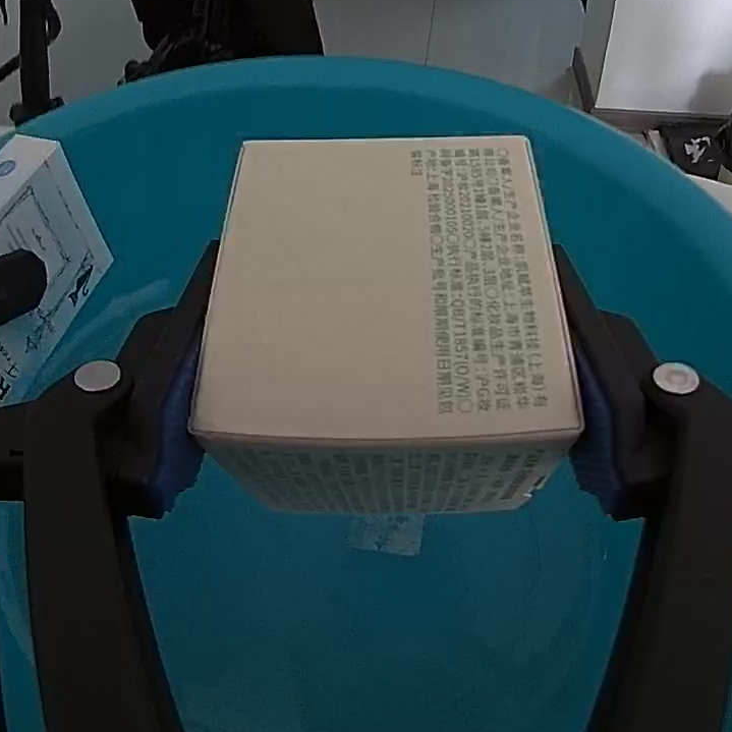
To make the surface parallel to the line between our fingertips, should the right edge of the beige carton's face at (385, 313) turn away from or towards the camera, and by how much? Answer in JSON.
{"turn": "away", "degrees": 2}

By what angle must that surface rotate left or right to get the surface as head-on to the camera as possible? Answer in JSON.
{"turn": "right", "degrees": 2}

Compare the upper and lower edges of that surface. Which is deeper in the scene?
upper

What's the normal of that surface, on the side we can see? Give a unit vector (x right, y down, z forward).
[-0.05, -0.38, -0.93]

